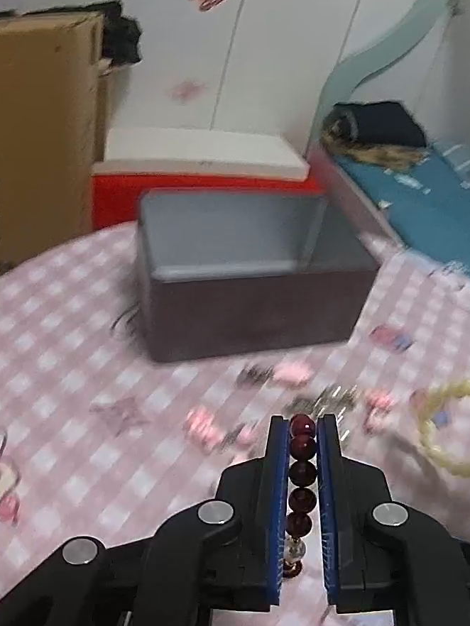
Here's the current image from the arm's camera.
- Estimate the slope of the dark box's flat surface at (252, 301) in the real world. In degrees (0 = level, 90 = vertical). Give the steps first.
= Normal (right, down, forward): x=0.27, y=0.67, z=-0.69
Up: x=0.14, y=-0.74, z=-0.66
Result: 90 degrees
